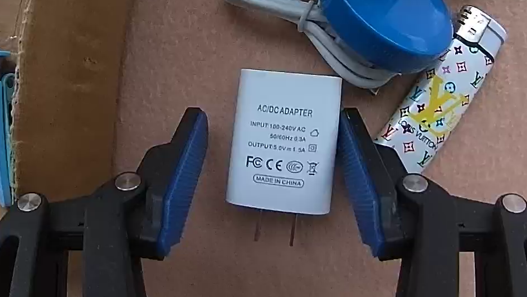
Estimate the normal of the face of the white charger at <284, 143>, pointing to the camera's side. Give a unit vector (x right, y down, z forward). (-0.08, 0.06, -0.99)
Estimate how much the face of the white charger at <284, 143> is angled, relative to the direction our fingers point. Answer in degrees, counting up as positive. 31
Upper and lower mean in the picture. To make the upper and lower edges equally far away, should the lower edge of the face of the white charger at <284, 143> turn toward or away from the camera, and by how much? Turn it 3° toward the camera.
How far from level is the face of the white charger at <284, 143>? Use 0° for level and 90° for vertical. 6°.
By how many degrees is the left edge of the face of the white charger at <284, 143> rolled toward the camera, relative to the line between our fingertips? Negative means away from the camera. -4
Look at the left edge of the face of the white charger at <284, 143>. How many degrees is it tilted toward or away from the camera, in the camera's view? 1° away from the camera.
